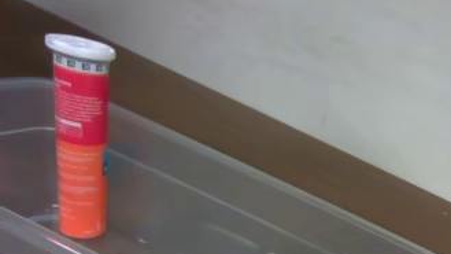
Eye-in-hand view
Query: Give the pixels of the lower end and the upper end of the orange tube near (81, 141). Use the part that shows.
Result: (80, 238) and (82, 38)
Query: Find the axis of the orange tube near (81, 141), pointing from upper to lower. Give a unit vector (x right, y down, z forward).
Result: [-0.18, 0.91, 0.37]
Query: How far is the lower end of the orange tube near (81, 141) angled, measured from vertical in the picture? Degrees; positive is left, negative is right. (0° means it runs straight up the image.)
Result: 0
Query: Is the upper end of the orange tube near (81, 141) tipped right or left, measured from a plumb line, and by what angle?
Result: 0 deg
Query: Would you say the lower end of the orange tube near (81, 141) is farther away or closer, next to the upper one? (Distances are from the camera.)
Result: farther away
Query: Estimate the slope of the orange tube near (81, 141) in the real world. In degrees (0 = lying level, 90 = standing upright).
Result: 89 deg
